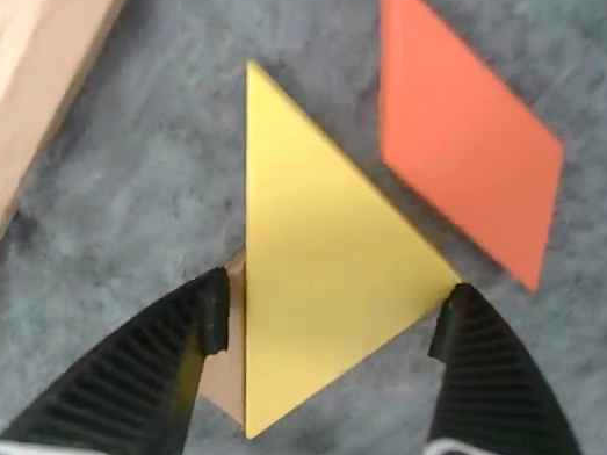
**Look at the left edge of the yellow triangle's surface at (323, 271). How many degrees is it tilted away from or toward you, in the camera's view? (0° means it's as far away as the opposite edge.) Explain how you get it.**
Normal (right, down, forward): [0.08, 0.39, -0.92]
Result: Toward me by 7 degrees.

